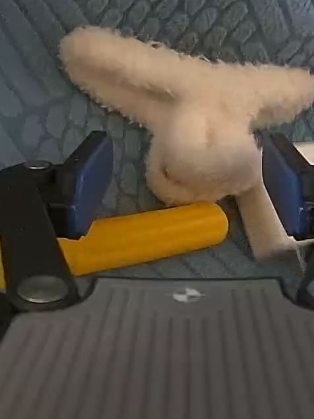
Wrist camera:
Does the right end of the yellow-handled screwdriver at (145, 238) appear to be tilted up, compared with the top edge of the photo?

yes

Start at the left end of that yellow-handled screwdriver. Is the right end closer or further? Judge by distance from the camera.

further

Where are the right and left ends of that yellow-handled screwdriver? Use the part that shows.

(227, 217) and (62, 255)

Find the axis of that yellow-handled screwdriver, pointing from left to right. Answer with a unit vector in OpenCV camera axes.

(0.89, -0.20, 0.40)

